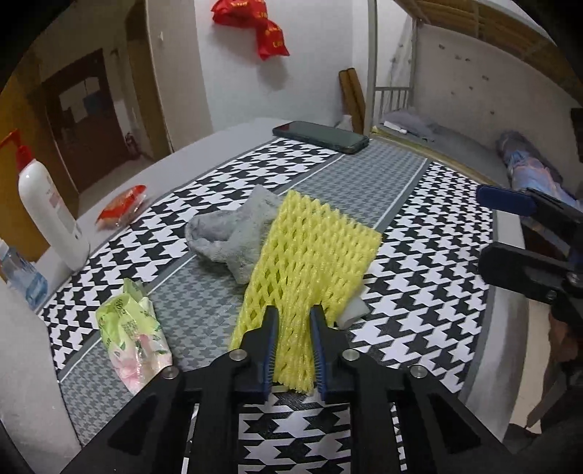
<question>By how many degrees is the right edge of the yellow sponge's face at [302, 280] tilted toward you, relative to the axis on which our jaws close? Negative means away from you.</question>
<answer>-11</answer>
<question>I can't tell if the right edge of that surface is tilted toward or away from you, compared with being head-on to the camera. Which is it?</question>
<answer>Away</answer>
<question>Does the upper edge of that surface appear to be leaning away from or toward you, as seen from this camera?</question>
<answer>Away</answer>
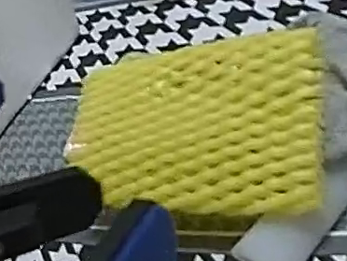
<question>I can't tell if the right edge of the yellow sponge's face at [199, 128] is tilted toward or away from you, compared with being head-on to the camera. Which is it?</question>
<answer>Toward</answer>
